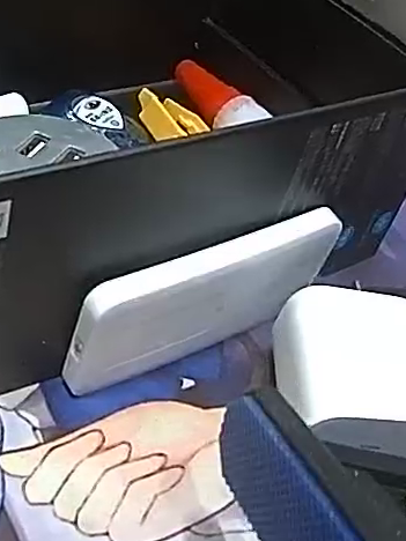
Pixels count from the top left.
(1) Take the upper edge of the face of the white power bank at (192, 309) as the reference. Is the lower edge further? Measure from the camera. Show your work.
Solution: Normal (right, down, forward): [0.57, 0.67, -0.47]
Result: Yep.
